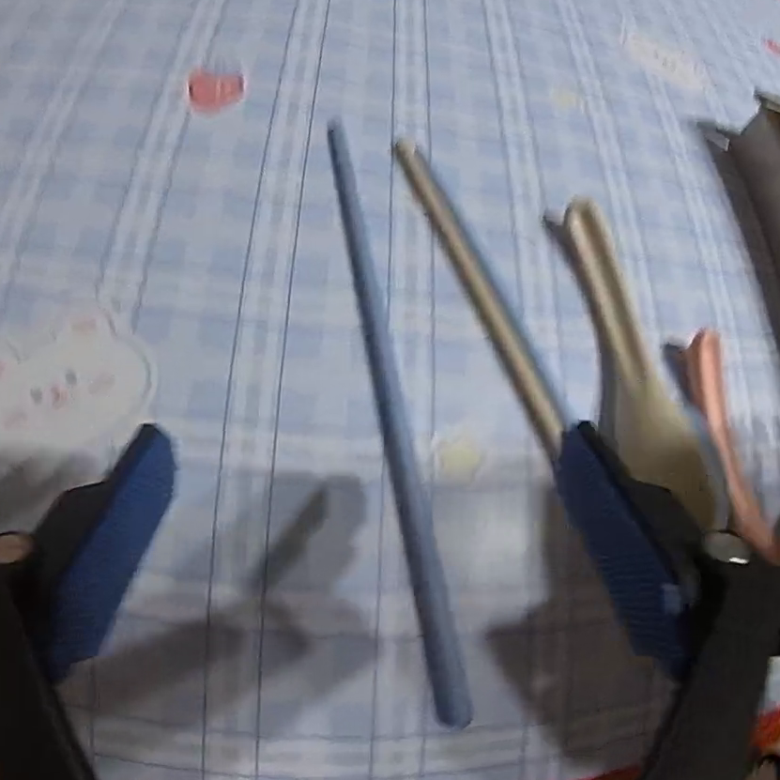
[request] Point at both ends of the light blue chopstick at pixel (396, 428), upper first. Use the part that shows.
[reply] (332, 122) and (459, 728)
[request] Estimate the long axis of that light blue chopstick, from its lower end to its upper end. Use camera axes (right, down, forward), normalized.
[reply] [-0.20, -0.95, 0.23]
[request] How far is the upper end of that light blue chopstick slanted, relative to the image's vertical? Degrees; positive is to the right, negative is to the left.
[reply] -12
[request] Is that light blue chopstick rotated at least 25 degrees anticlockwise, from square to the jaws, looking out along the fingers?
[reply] Nope
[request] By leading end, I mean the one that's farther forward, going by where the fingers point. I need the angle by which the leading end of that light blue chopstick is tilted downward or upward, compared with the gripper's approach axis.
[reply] Up by 50 degrees
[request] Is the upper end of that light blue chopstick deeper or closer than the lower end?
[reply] Deeper
